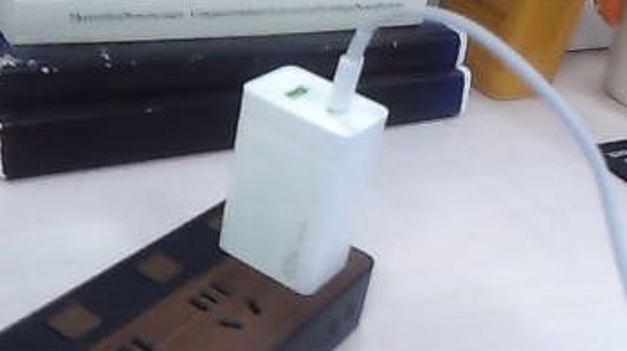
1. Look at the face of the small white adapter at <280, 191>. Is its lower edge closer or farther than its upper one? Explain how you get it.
Normal (right, down, forward): [-0.49, 0.29, -0.82]
Result: farther
